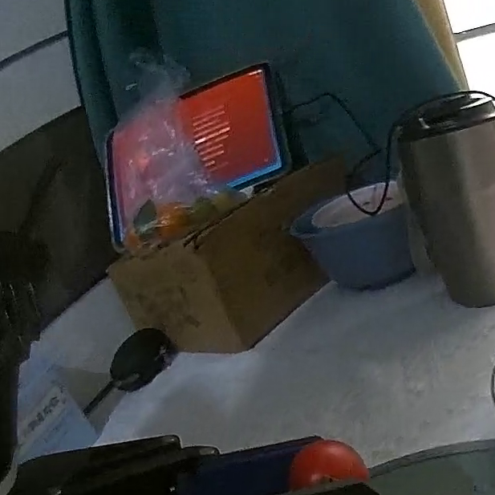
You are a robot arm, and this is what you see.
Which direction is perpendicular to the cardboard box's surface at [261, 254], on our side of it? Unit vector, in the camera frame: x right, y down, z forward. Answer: (0.60, -0.10, -0.80)
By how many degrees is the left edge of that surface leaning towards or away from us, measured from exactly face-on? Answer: 38° towards
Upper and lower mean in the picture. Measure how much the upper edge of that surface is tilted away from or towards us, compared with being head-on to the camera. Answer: 6° away
